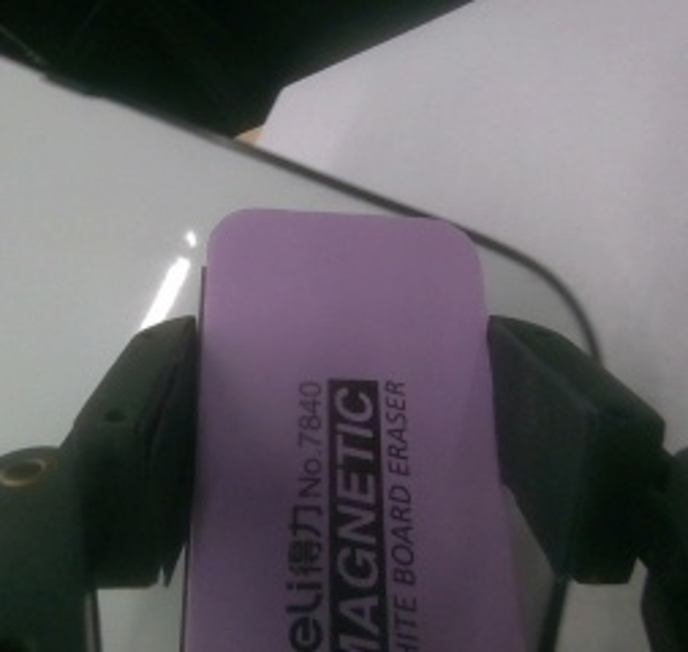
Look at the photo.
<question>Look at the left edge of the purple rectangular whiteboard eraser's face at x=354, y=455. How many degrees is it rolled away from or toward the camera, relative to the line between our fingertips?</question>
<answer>3° toward the camera</answer>
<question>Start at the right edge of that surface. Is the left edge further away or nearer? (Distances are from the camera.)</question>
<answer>nearer</answer>
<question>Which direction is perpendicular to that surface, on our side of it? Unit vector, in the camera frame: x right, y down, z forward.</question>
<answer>[0.15, -0.33, -0.93]</answer>
